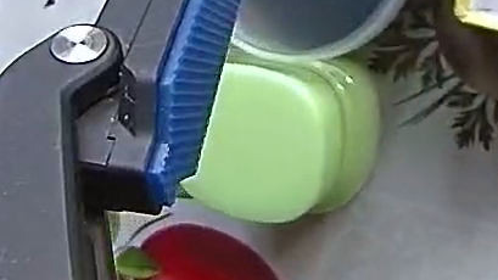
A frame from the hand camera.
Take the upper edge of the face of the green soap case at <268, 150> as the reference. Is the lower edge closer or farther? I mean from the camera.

farther

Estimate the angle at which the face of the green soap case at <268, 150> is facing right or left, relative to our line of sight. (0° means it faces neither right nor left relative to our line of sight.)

23 deg left

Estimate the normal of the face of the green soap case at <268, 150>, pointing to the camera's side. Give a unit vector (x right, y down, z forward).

(-0.41, 0.18, -0.90)

